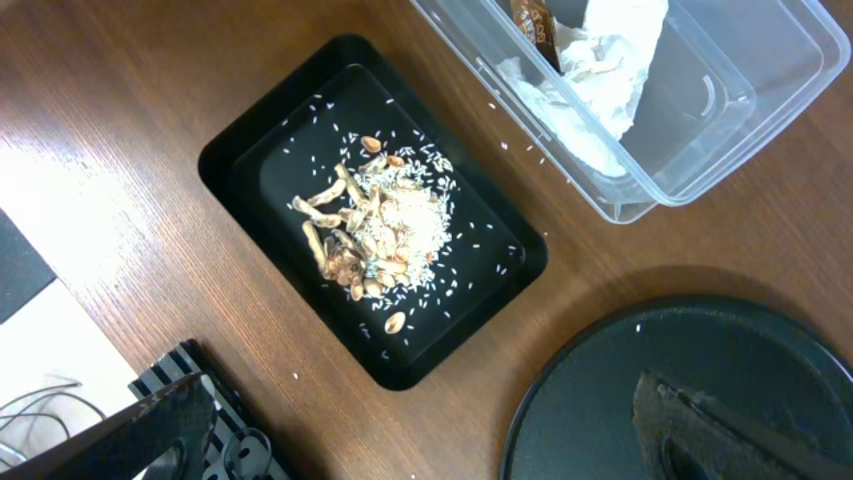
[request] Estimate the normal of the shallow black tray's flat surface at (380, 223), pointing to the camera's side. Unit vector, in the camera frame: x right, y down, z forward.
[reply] x=0.01, y=-0.02, z=-1.00
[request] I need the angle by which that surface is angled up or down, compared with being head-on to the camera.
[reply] Up by 4 degrees.
